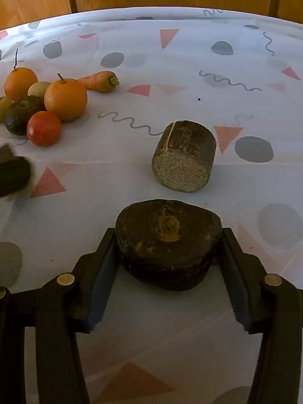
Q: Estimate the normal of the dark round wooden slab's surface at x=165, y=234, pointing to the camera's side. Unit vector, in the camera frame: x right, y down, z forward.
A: [-0.04, -0.64, -0.76]
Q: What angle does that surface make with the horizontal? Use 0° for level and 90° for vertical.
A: 8 deg.
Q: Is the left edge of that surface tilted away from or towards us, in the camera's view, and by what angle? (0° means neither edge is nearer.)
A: 0 deg.
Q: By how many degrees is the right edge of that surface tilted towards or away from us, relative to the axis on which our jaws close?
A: 1 deg away from us.
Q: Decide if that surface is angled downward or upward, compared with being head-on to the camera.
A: Upward.
